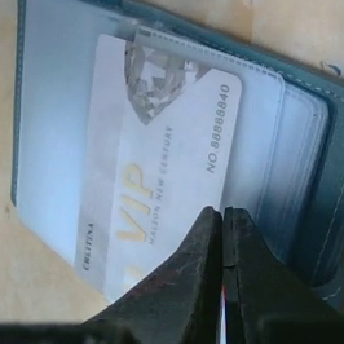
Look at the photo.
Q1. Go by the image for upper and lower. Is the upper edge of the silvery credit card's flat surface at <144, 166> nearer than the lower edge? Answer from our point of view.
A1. yes

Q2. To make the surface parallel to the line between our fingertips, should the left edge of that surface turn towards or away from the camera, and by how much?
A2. turn it towards the camera by 40 degrees

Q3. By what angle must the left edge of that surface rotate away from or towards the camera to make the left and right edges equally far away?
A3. turn it towards the camera by 50 degrees

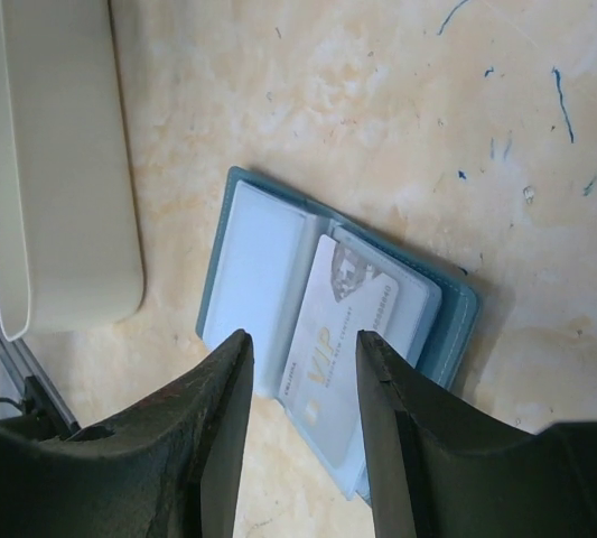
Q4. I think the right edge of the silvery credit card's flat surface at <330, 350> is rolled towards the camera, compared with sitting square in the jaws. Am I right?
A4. yes

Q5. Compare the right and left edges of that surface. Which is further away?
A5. left

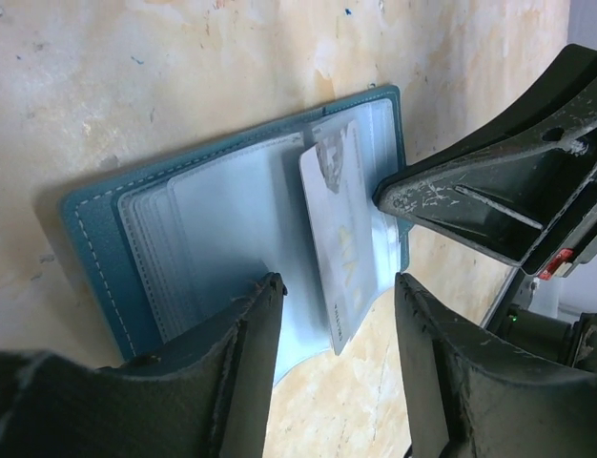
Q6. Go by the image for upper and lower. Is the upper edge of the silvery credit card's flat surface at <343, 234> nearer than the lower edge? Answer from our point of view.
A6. yes

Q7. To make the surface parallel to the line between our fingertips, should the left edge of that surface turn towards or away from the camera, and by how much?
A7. turn it away from the camera by 59 degrees

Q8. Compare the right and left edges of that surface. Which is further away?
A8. right

